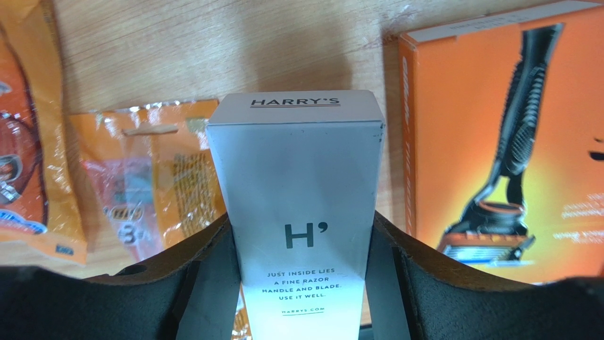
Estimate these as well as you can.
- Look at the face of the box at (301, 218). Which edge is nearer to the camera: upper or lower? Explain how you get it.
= Normal (right, down, forward): x=0.04, y=0.53, z=-0.85
Result: upper
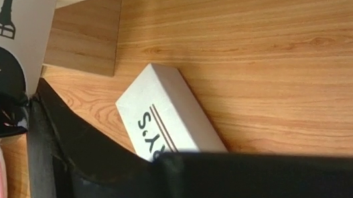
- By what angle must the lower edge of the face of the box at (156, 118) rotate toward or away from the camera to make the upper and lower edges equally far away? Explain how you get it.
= Normal (right, down, forward): x=-0.71, y=-0.15, z=-0.69
Result: turn it away from the camera by 11°
